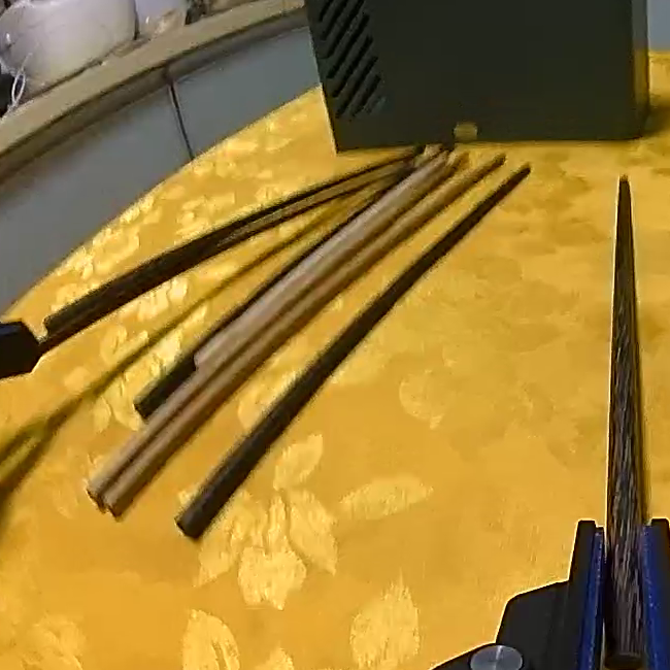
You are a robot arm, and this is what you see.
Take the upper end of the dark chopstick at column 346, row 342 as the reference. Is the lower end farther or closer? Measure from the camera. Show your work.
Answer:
Ends: lower column 184, row 533; upper column 528, row 167
Axis, upper to lower (right, down, forward): (-0.59, 0.58, -0.56)
Result: Closer.
